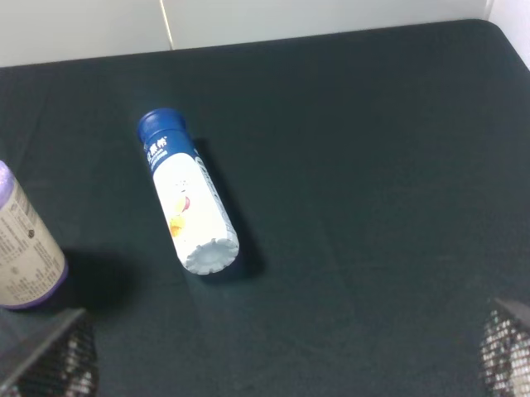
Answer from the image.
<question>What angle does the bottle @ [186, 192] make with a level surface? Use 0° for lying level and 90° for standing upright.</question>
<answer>3°</answer>
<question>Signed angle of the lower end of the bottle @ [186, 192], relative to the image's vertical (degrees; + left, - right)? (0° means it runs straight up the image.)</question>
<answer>-21</answer>
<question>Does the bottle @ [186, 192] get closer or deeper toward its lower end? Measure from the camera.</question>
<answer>Closer</answer>
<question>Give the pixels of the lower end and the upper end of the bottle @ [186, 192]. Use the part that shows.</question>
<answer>[216, 272] and [154, 110]</answer>
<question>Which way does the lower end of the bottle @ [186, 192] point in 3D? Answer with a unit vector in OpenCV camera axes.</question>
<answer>[0.36, 0.70, -0.61]</answer>
